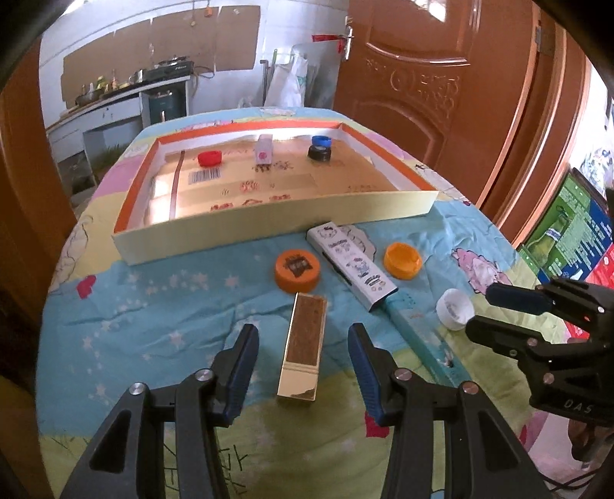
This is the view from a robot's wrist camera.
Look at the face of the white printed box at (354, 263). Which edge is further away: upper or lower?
upper

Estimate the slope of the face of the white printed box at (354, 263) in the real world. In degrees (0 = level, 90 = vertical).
2°

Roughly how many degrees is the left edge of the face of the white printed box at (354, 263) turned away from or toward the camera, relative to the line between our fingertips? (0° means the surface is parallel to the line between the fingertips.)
4° toward

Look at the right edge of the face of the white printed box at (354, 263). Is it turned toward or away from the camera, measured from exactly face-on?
away

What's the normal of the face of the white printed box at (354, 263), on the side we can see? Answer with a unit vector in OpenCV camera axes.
x=0.09, y=-0.70, z=-0.71

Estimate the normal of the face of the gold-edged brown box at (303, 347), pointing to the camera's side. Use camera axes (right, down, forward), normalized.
x=0.10, y=-0.70, z=-0.71

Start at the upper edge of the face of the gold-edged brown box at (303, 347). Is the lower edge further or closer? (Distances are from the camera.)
closer

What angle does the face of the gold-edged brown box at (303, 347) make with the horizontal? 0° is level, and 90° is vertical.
1°

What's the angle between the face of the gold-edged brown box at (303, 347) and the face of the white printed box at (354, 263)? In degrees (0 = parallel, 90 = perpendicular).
1°

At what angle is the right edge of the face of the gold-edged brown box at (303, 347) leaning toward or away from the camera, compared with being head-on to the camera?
6° away

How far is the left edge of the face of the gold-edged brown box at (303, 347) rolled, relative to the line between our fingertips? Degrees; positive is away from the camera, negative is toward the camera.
-5

